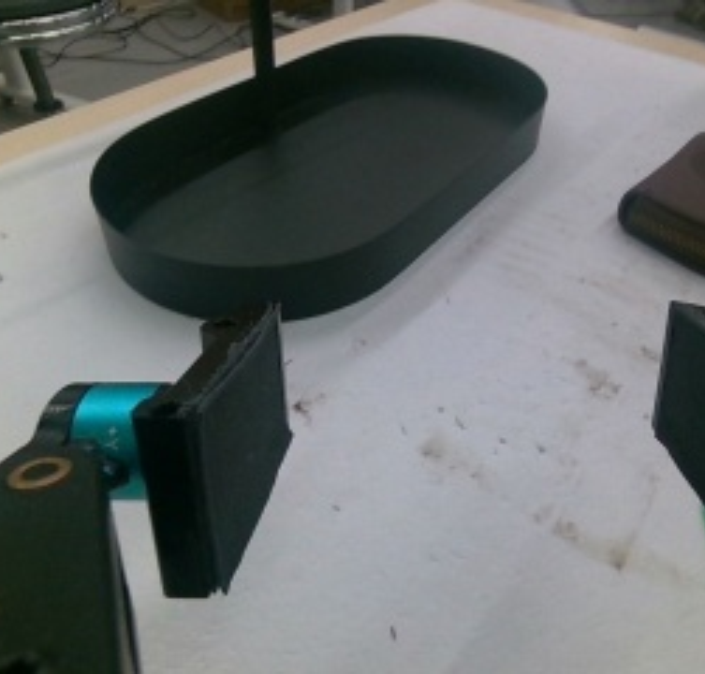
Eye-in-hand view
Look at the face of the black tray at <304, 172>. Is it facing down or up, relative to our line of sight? Up.
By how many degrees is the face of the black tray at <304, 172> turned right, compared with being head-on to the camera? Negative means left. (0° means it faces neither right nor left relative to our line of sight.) -4
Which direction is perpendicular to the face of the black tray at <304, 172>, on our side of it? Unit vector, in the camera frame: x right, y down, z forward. (0.00, -0.71, -0.70)
